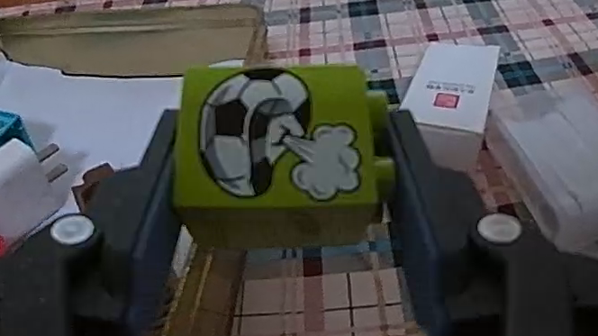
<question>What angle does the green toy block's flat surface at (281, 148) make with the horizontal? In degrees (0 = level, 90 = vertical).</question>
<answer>27°.</answer>
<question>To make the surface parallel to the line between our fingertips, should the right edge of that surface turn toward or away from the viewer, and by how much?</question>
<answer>0°.</answer>
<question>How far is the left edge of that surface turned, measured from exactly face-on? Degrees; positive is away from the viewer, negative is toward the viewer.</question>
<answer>0</answer>
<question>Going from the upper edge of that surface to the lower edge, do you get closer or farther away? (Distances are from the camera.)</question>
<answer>Closer.</answer>
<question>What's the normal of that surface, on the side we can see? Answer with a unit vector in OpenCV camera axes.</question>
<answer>(0.03, -0.37, -0.93)</answer>
